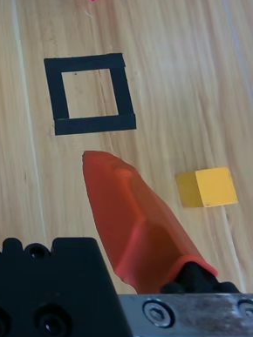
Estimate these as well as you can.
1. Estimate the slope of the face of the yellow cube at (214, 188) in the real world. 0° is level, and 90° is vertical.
2°.
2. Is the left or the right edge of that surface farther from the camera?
Right.
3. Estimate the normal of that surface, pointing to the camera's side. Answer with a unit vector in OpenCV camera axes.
(0.38, -0.12, -0.92)
